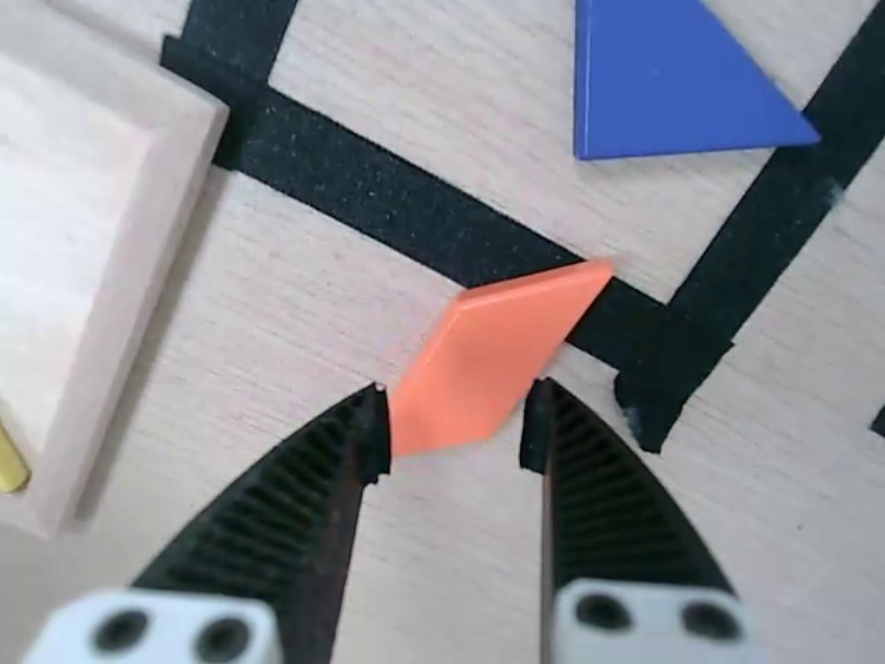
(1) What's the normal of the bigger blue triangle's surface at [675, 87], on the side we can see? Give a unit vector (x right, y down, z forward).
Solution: [-0.02, 0.37, -0.93]
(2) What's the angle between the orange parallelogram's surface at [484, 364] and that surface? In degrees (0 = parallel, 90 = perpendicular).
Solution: 5 degrees
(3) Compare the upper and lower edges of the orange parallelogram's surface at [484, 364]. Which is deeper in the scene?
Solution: Lower
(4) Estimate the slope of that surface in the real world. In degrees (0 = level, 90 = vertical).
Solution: 5 degrees
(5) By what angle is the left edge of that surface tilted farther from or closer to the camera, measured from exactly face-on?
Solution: 4 degrees closer
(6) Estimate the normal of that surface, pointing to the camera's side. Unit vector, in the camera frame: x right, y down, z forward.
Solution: [0.01, 0.45, -0.89]
